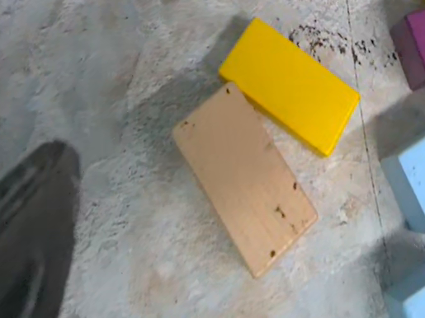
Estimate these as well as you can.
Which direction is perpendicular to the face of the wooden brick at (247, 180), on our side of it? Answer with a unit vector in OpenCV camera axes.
x=-0.04, y=-0.05, z=-1.00

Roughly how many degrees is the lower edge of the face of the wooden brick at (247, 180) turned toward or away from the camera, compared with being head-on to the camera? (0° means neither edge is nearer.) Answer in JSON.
{"direction": "toward", "degrees": 1}

